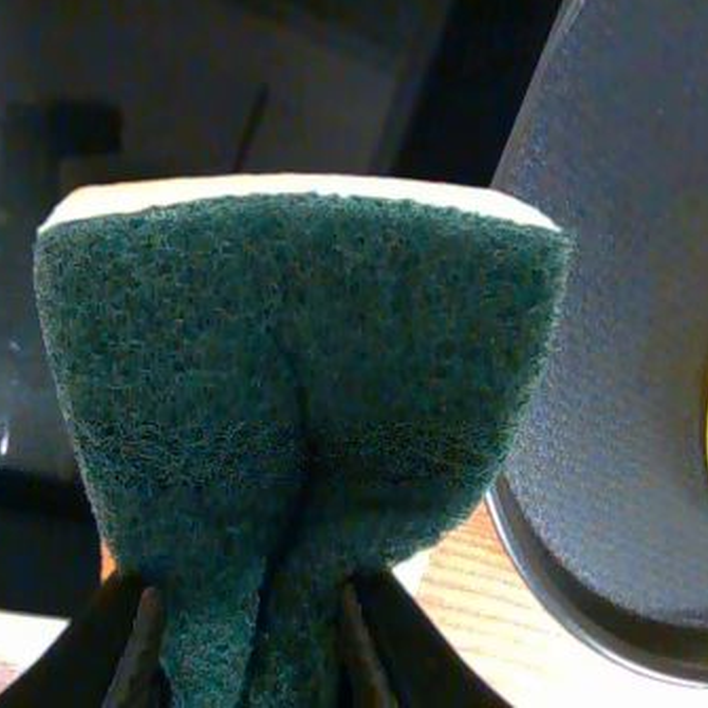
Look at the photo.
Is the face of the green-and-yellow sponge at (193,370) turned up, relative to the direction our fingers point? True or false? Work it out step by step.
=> Normal (right, down, forward): [0.20, 0.28, -0.94]
Fingers: [-0.13, -0.47, 0.87]
Result: True.
